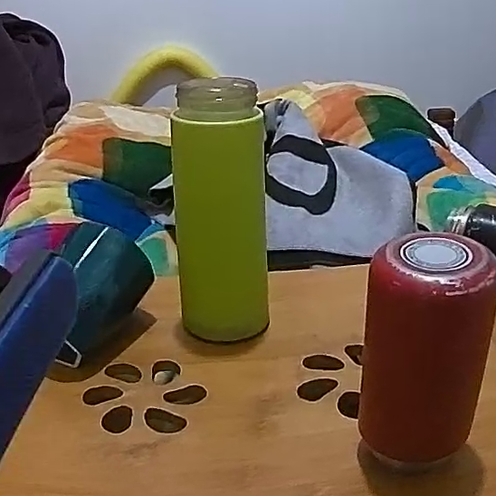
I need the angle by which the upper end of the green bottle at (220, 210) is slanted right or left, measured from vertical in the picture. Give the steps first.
Ends: upper (219, 78); lower (225, 341)
Result: left by 1°
